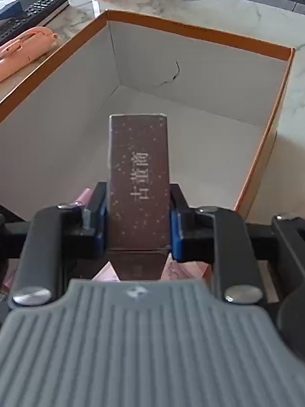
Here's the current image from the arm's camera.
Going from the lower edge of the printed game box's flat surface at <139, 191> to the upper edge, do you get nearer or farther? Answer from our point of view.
farther
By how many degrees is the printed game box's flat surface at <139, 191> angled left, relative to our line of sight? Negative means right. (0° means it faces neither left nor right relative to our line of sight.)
0
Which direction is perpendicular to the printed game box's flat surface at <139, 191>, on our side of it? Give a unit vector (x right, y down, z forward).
[0.03, -0.25, -0.97]
